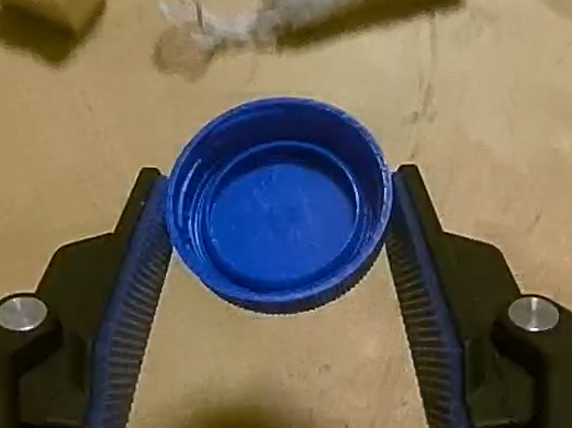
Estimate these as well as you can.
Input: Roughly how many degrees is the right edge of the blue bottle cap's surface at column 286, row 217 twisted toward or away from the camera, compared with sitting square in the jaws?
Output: Toward by 2 deg
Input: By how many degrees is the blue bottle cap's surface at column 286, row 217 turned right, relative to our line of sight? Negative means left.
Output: -1
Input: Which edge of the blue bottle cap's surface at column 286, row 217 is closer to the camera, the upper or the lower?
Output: Lower
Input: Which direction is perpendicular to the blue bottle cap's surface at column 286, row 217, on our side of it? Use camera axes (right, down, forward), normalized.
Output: (-0.02, -0.48, -0.87)
